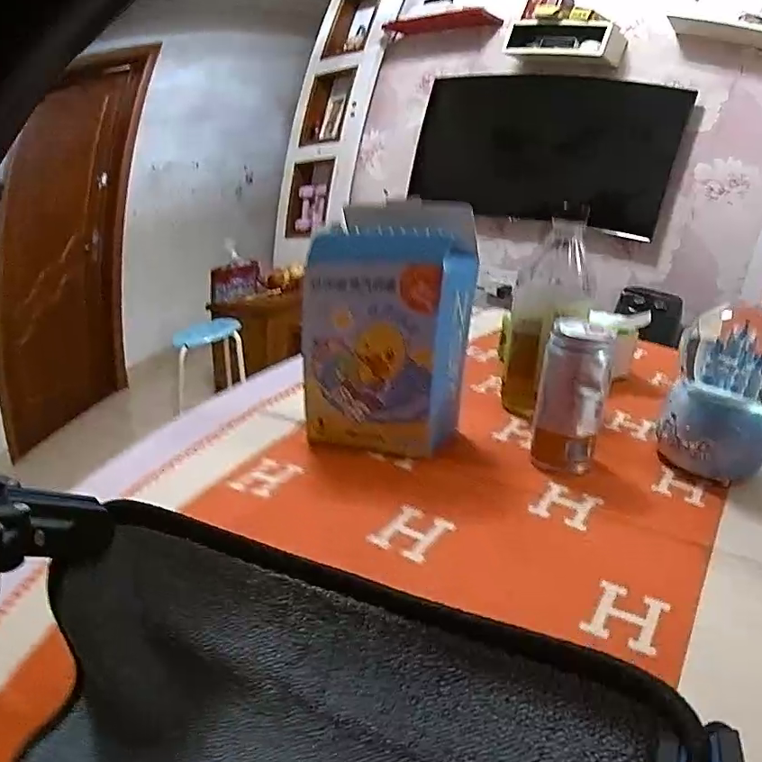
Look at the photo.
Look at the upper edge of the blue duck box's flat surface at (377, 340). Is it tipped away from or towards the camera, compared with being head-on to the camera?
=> Towards.
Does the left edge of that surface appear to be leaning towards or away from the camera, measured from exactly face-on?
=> Away.
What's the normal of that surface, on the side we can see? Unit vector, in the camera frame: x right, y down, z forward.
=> x=-0.46, y=0.29, z=-0.84
